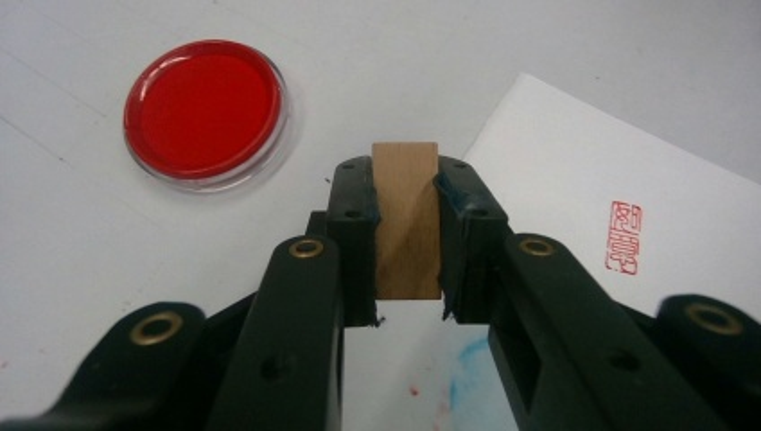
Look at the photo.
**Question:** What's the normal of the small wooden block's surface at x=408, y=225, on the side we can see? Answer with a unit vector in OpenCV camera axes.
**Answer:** (0.02, 0.00, -1.00)

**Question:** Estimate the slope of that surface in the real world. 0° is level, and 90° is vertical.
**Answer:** 19°.

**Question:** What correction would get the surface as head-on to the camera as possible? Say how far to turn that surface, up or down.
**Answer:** Turn it 2° up.

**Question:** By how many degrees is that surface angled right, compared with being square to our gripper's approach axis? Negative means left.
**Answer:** 1

